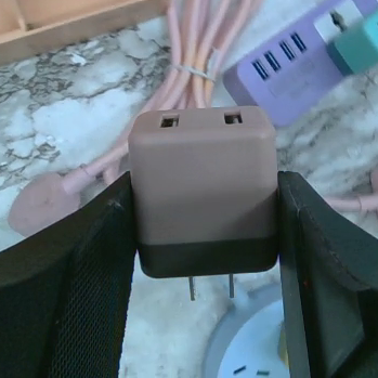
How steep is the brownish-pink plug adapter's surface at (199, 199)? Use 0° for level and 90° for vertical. 26 degrees
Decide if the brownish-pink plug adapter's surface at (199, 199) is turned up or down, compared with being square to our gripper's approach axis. Up
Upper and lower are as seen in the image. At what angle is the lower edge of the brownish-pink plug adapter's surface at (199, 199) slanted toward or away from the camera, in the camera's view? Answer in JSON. {"direction": "away", "degrees": 26}
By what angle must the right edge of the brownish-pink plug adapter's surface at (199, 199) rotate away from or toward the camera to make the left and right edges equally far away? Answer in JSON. {"turn": "away", "degrees": 2}
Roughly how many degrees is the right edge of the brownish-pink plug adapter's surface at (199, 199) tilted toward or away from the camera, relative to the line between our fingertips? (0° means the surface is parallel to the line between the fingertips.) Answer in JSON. {"direction": "away", "degrees": 2}
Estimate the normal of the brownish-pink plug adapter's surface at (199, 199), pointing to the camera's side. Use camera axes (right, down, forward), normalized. (-0.05, 0.43, -0.90)
